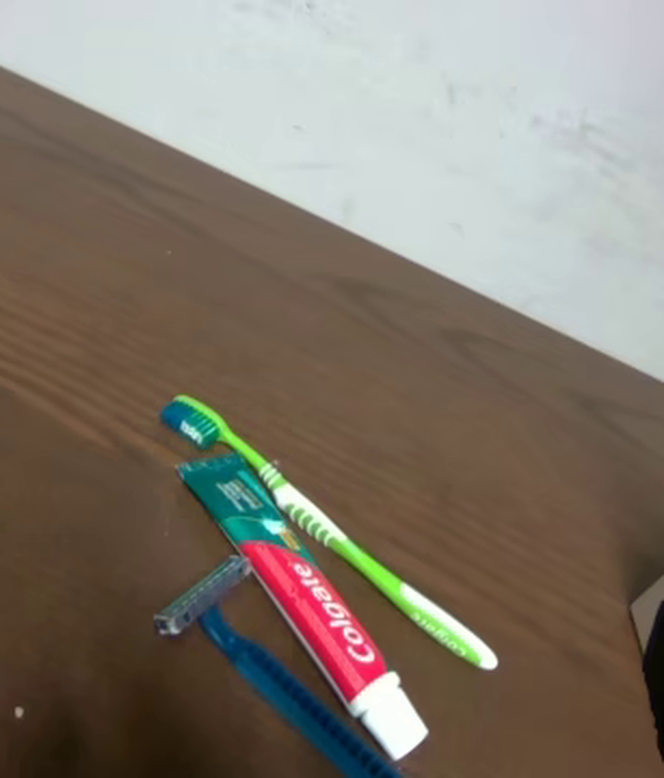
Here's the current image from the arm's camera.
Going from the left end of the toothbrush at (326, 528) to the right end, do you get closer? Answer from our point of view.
yes
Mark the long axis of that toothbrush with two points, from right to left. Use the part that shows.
(491, 673) and (175, 395)
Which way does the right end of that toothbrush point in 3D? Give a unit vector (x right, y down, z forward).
(0.75, 0.60, -0.28)
